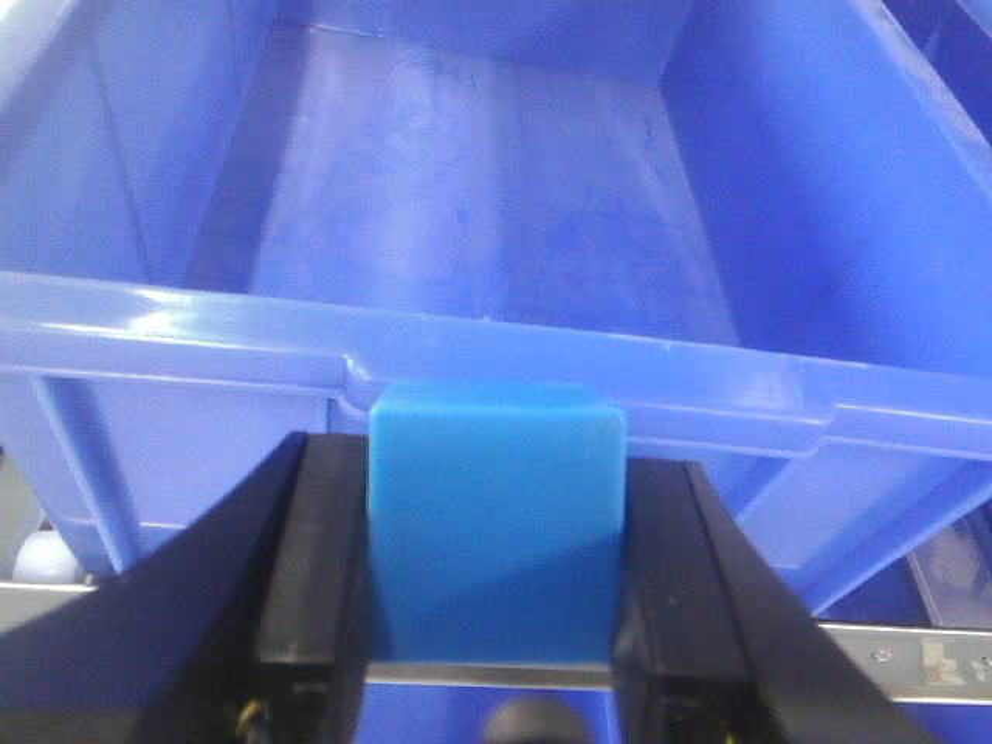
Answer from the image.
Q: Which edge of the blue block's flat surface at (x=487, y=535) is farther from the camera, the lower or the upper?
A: lower
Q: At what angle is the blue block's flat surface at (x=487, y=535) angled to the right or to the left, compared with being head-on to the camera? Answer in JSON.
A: {"direction": "right", "degrees": 1}
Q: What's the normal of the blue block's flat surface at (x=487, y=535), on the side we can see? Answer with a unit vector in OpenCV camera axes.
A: (0.03, 0.31, -0.95)
